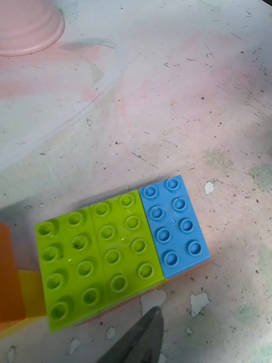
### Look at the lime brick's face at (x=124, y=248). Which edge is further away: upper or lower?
The upper edge

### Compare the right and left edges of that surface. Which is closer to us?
The right edge

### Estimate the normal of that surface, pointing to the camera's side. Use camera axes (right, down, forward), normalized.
(-0.30, -0.43, -0.85)

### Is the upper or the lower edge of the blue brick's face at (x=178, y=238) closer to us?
The lower edge

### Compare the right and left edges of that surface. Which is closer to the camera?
The right edge

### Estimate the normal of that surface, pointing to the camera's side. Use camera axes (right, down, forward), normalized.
(-0.31, -0.42, -0.85)

